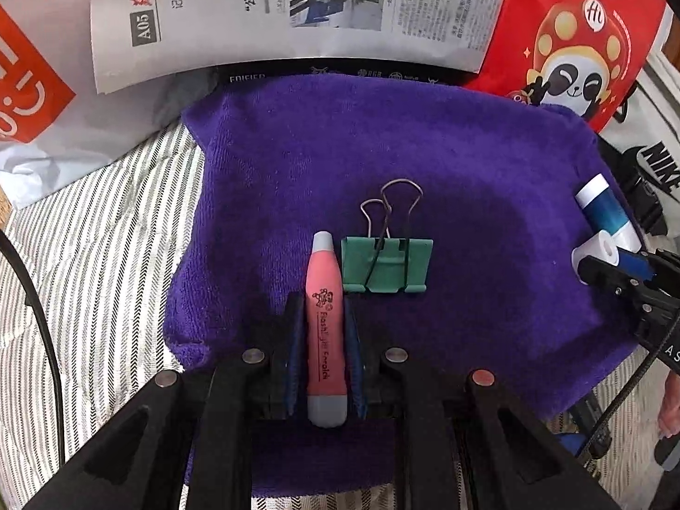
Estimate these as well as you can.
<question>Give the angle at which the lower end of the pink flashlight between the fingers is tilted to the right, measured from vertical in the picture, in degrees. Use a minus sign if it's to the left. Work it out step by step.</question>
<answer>Ends: lower (328, 427); upper (321, 231)
Result: 2</answer>
